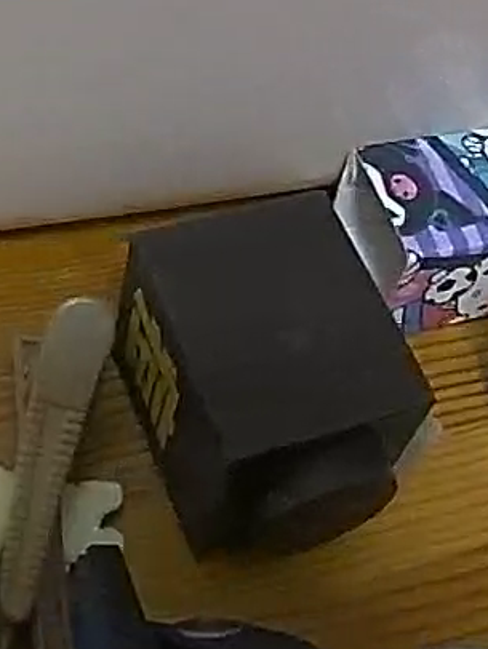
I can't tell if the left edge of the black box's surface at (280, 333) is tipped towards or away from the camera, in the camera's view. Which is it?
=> towards
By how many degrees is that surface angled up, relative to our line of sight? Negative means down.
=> 34
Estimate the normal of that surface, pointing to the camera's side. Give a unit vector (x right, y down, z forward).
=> x=0.19, y=-0.55, z=-0.81
